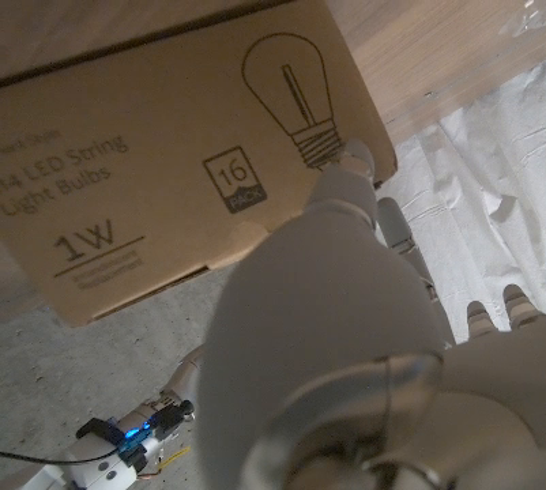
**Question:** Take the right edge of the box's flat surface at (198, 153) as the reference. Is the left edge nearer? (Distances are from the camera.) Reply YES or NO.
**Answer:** NO

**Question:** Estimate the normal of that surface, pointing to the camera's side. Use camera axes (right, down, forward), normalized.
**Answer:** x=-0.20, y=0.13, z=-0.97

